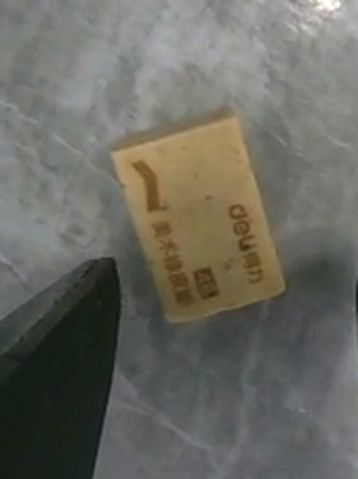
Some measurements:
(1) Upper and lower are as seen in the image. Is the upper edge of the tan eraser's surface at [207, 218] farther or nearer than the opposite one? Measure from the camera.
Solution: nearer
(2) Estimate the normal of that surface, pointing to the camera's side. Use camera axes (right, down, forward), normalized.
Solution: (0.02, 0.28, -0.96)
